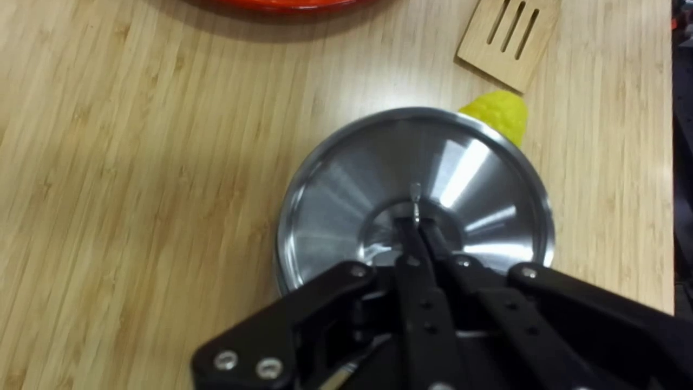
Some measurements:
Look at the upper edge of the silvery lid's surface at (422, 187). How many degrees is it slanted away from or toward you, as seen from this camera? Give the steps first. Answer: Normal (right, down, forward): (-0.02, -0.05, -1.00)
Result: Away from me by 4°.
